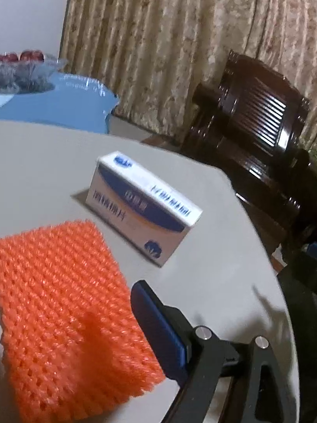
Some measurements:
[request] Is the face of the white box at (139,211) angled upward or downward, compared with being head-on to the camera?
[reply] Downward.
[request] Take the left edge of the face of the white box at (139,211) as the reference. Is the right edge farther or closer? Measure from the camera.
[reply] Closer.
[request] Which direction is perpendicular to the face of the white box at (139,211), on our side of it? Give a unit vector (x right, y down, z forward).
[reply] [-0.45, 0.34, -0.83]
